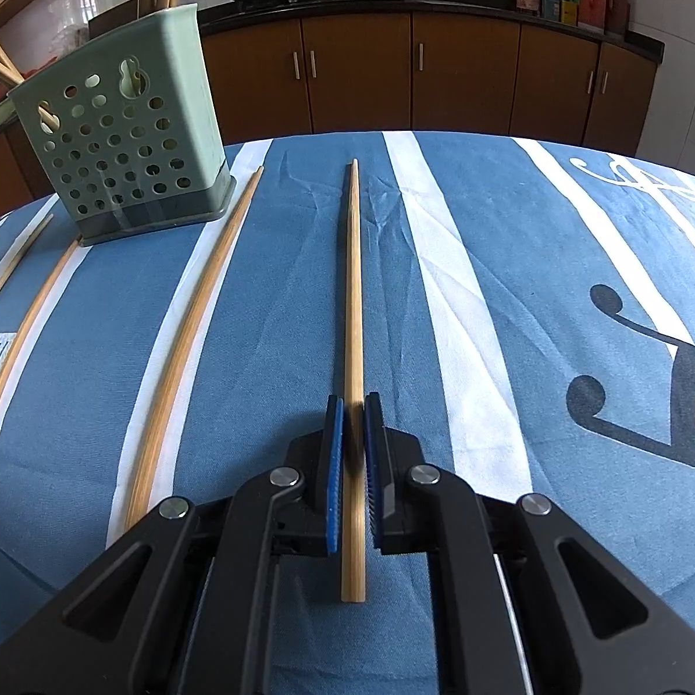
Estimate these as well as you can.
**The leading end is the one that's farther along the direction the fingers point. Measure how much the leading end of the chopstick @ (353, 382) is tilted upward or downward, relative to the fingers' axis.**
35° upward

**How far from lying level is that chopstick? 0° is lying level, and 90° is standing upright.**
0°

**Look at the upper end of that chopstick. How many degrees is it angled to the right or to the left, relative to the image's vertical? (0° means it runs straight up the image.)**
0°

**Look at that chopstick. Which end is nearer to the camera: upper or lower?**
the lower end

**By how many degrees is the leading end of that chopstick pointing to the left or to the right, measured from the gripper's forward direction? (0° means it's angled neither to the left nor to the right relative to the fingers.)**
0°

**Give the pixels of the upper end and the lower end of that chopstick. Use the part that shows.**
(353, 159) and (353, 602)

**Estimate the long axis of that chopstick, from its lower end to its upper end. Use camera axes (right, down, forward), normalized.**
[0.01, -0.82, 0.57]

